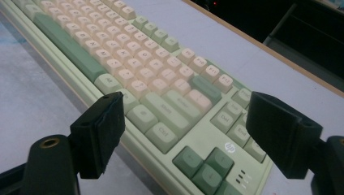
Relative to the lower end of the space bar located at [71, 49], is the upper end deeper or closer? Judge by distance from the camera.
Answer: Deeper
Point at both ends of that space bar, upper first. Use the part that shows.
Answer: [36, 14] and [100, 77]
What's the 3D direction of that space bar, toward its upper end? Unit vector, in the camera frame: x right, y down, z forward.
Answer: x=-0.72, y=-0.63, z=0.30
